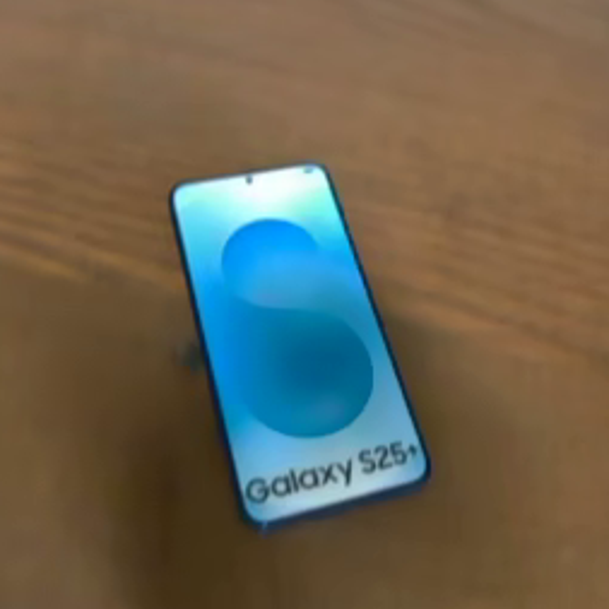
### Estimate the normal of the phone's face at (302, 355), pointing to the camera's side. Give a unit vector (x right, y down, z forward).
[0.10, -0.48, -0.87]

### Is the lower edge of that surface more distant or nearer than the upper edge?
nearer

